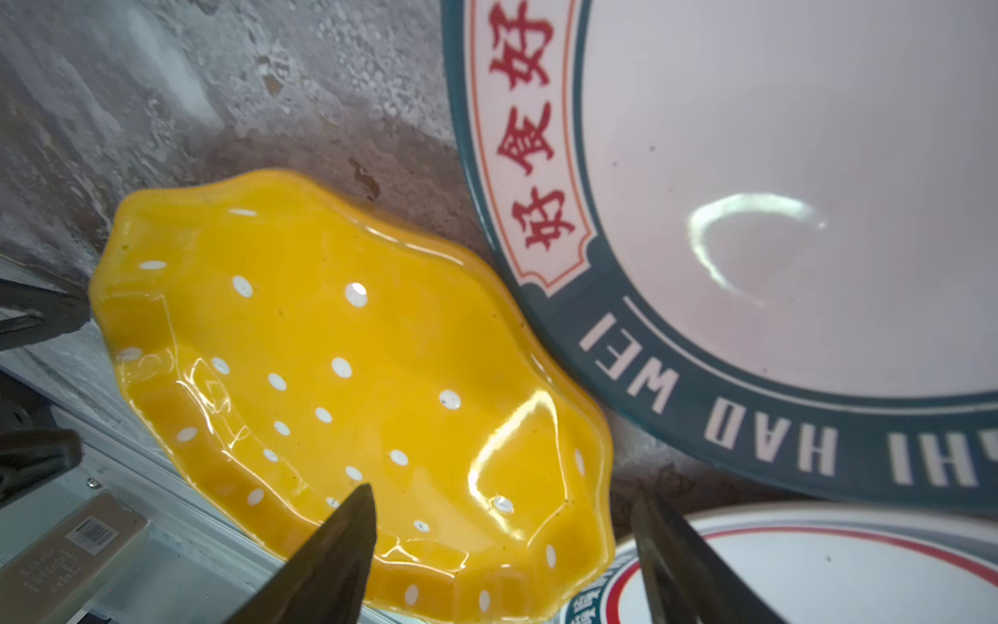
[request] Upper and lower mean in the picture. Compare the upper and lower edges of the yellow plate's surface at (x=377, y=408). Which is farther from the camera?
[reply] lower
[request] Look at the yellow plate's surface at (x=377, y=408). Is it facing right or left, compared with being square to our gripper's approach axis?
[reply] left
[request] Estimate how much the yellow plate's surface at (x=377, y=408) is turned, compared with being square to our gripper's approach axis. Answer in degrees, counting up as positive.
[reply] -3
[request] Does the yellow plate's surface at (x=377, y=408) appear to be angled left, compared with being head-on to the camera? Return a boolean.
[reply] true
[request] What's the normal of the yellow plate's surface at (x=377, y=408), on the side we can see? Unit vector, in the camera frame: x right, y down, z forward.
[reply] [-0.24, 0.49, -0.84]
